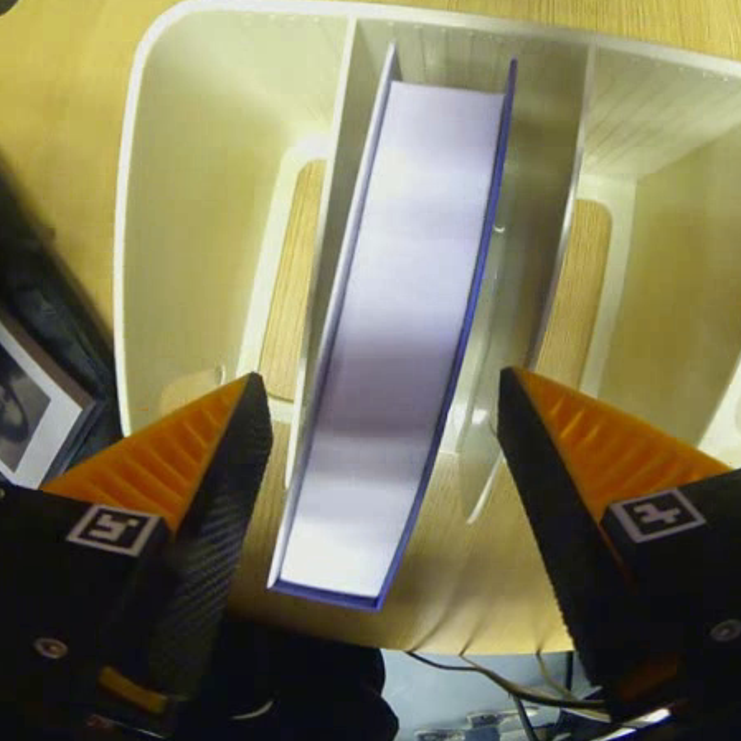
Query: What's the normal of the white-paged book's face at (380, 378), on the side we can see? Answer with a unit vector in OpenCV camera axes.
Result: (-0.13, 0.22, -0.97)
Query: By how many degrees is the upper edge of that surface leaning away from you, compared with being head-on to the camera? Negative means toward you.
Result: -14
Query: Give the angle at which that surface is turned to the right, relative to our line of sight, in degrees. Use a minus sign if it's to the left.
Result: -6
